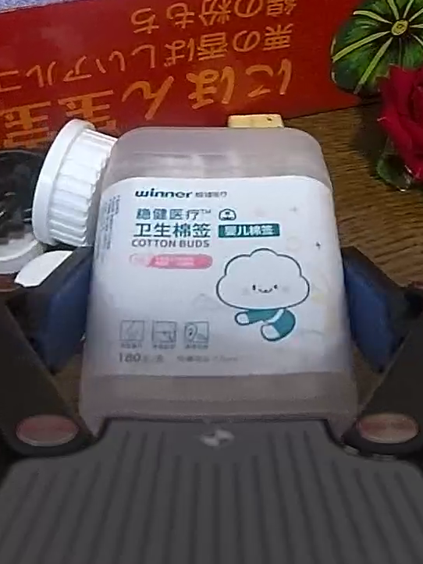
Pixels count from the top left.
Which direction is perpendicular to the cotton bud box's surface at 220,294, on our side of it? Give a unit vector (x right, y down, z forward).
(-0.02, -0.45, -0.89)

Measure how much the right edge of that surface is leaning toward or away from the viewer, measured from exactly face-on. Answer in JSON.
{"direction": "toward", "degrees": 1}

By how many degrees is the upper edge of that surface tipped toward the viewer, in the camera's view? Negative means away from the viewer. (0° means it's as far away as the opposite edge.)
-25

